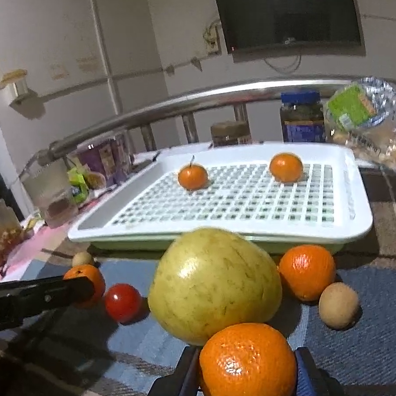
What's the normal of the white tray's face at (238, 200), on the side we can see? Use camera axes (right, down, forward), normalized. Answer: x=-0.25, y=-0.89, z=-0.39
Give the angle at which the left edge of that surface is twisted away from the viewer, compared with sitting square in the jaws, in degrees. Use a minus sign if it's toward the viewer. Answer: 9
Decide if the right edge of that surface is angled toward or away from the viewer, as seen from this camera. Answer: toward
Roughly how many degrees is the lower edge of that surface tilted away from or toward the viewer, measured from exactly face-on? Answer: 64° toward
